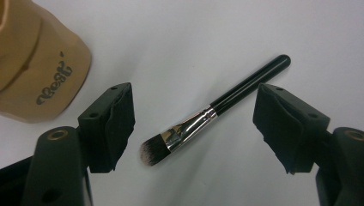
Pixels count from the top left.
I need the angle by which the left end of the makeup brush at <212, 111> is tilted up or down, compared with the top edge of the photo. 36 deg down
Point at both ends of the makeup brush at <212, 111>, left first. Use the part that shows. <142, 160> and <288, 56>
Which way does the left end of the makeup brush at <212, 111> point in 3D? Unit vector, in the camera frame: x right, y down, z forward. x=-0.82, y=0.58, z=-0.03
